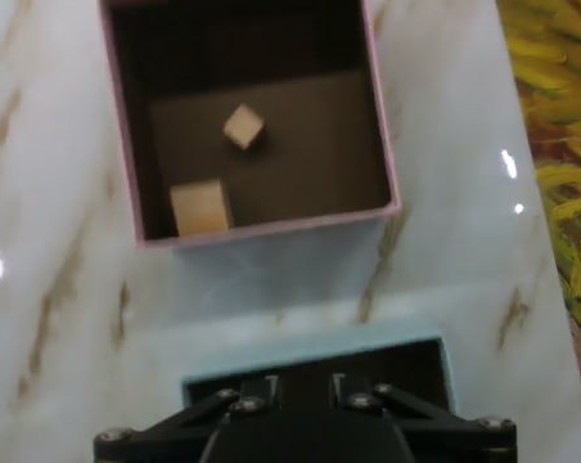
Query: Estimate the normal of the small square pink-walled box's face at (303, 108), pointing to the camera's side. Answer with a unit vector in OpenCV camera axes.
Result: x=-0.04, y=0.01, z=-1.00
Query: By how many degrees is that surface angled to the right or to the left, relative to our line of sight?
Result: 1° left.
